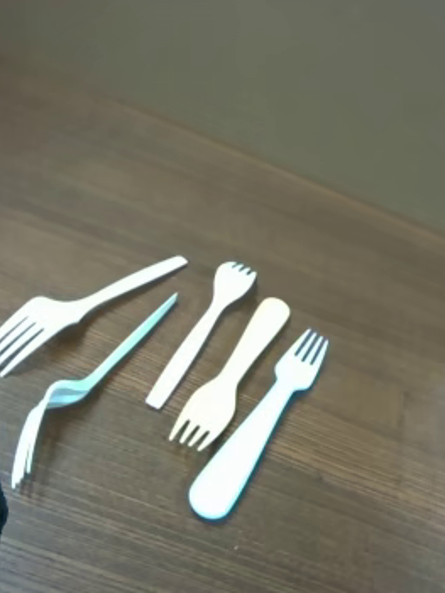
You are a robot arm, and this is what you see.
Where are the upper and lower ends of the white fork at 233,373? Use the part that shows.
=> 280,300 and 184,449
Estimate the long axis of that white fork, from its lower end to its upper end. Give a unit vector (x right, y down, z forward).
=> (0.39, -0.48, 0.79)
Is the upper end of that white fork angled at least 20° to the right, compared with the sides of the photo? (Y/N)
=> Y
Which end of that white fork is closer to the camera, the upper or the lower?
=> The lower end.
